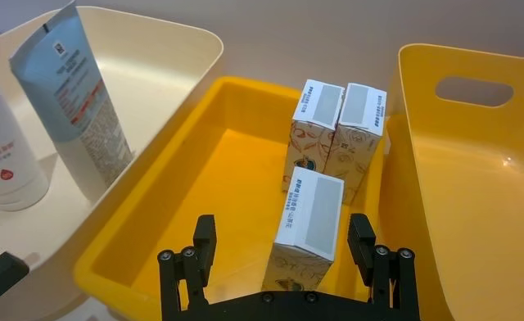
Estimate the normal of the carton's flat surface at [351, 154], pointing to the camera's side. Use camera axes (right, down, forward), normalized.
[-0.32, 0.70, -0.64]
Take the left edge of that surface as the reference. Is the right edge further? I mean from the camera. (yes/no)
No
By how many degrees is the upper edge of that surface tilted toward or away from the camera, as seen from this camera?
44 degrees toward
